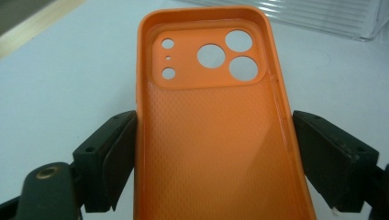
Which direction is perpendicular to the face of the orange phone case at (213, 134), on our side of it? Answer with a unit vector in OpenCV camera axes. (0.00, -0.32, -0.95)
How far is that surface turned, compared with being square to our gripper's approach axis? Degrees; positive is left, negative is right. 0
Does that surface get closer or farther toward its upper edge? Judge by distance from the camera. Farther
